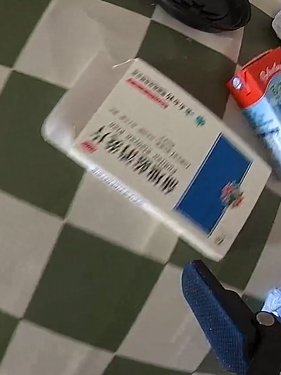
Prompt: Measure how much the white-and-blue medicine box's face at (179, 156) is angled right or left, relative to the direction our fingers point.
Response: 0 degrees

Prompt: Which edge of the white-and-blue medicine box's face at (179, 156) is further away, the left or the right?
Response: Right

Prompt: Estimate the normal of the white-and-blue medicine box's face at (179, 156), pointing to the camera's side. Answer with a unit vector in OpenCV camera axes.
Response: (0.26, 0.00, -0.97)

